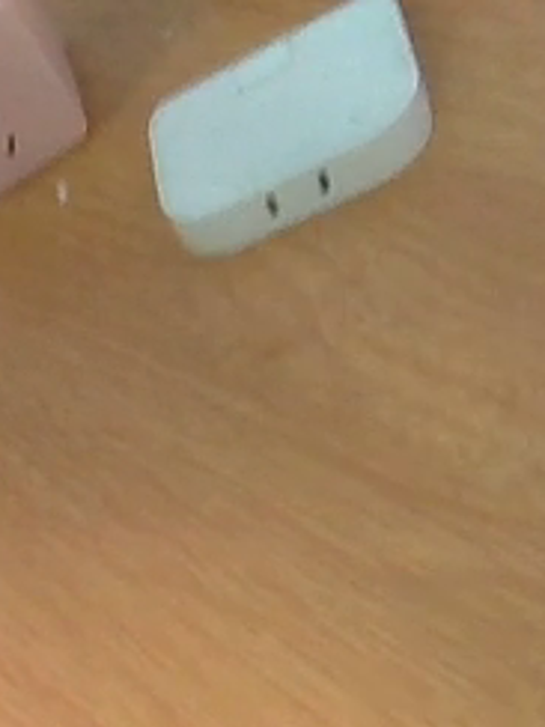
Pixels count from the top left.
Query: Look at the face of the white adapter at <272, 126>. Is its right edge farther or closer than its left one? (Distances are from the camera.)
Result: closer
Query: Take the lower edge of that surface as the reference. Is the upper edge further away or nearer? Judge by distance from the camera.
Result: further away
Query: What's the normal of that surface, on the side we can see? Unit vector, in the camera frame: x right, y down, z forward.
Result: (-0.33, -0.59, -0.74)
